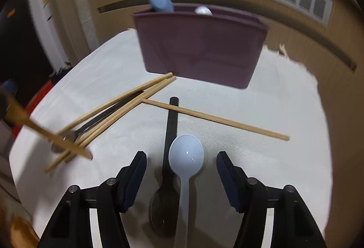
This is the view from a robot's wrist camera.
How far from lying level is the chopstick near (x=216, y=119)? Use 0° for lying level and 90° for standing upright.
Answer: 1 degree
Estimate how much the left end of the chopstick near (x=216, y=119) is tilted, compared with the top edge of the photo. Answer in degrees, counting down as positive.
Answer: -15
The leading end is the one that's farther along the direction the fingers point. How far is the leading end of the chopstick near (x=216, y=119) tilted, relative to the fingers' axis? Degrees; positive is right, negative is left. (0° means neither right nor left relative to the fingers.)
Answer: -74
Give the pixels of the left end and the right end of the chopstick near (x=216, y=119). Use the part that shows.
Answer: (x=141, y=100) and (x=289, y=139)
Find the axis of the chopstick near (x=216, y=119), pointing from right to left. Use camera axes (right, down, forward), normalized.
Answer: [-0.95, -0.26, 0.19]
